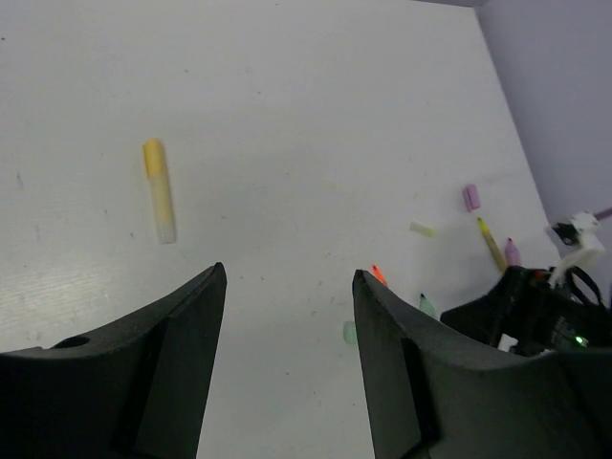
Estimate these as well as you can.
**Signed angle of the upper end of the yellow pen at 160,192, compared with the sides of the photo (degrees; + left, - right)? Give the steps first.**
Ends: upper 151,139; lower 168,243
Result: 9

